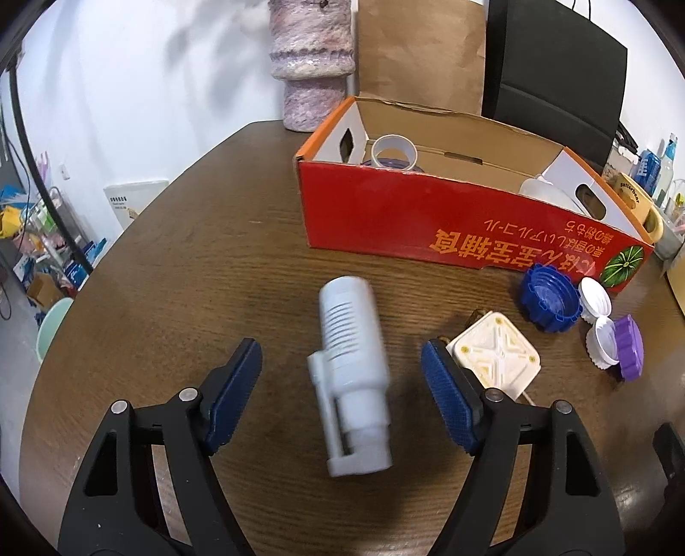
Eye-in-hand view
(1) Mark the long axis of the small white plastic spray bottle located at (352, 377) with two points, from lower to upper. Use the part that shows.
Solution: (355, 476) and (349, 276)
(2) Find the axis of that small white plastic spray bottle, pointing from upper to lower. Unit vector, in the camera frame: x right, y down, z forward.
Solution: [0.02, 0.82, -0.57]
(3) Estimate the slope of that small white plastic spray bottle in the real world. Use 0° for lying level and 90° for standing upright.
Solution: 6 degrees
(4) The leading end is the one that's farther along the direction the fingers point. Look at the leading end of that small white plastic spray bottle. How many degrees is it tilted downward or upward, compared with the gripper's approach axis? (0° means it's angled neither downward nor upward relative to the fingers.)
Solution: 39 degrees up
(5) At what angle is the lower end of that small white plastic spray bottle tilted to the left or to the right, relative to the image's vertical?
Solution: 2 degrees right
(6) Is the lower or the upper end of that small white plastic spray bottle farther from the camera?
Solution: Upper
